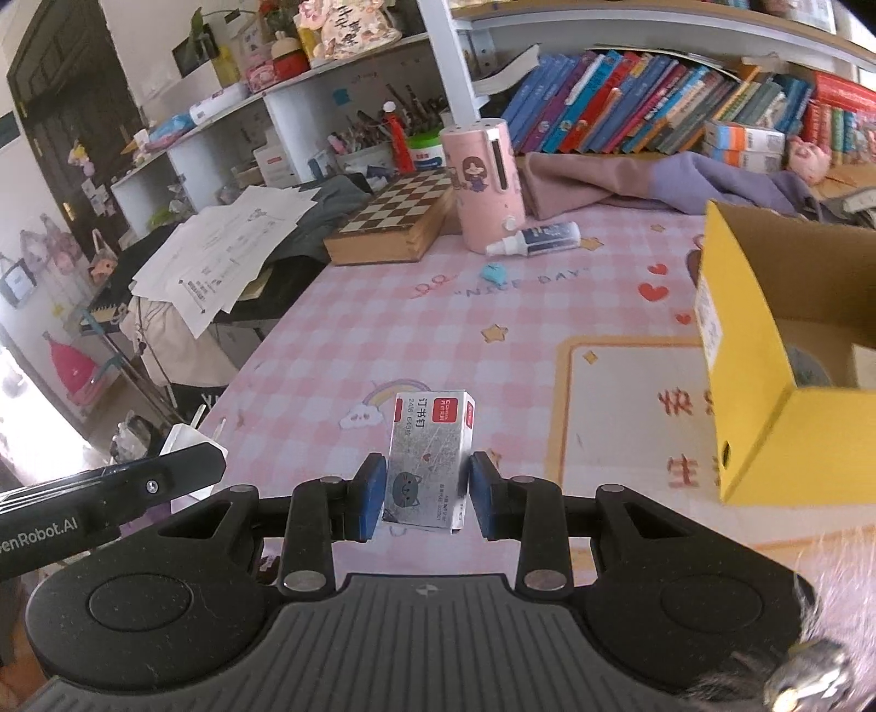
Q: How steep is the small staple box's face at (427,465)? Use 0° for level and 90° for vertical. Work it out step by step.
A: Normal (right, down, forward): x=-0.34, y=-0.42, z=-0.84
Up: x=-0.23, y=-0.72, z=-0.65
Result: 21 degrees
